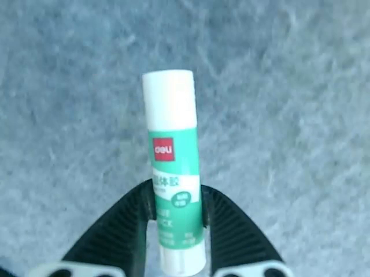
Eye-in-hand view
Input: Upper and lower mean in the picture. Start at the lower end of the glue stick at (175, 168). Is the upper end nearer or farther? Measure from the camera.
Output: Nearer.
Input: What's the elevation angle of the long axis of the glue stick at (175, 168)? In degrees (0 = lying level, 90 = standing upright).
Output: 15°.
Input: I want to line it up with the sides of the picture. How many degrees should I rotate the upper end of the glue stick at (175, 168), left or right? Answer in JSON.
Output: {"turn": "right", "degrees": 5}
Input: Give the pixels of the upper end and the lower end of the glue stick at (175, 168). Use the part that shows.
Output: (166, 70) and (185, 276)
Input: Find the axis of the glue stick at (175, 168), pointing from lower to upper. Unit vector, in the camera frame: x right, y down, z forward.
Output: [-0.09, -0.99, -0.13]
